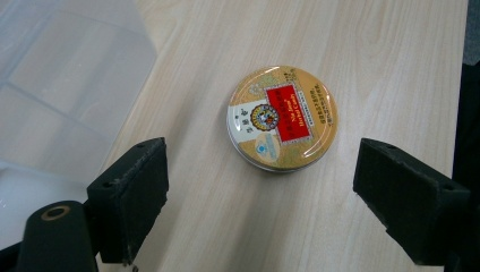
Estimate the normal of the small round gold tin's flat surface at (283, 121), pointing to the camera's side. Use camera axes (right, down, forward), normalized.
[0.00, -0.30, -0.96]
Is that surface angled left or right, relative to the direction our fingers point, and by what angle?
0°
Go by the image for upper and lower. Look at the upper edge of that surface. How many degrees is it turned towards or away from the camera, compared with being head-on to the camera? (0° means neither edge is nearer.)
Away by 21°
